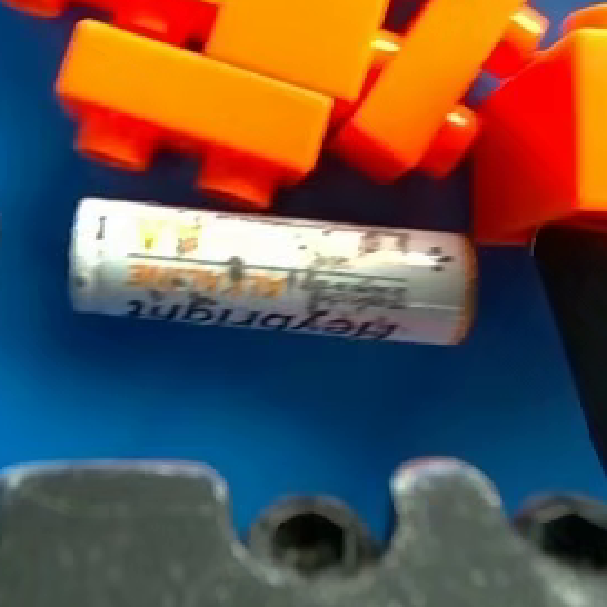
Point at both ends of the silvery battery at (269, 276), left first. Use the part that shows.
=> (69, 258) and (475, 294)
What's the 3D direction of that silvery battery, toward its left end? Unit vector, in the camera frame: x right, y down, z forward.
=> x=-0.97, y=-0.08, z=-0.21
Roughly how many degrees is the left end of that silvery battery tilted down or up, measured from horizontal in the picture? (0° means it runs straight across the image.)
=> 5° up
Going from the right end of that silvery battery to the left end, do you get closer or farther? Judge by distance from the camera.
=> closer
